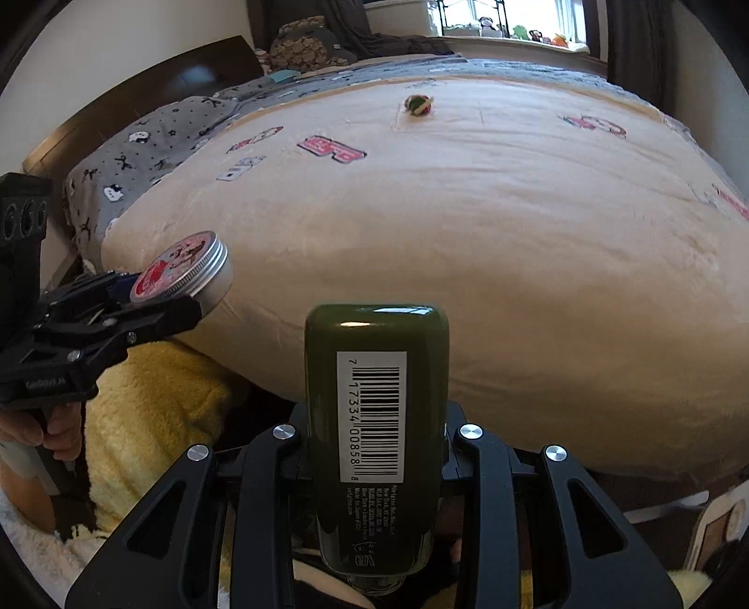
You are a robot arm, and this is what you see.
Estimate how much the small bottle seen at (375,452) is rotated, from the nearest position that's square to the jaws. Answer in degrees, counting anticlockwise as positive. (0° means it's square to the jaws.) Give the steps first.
Ends: upper (377,304); lower (373,595)
Axis, lower to upper (right, down, forward): [0.01, -1.00, 0.04]
Fingers: [-0.01, -0.24, 0.97]
Result: 0
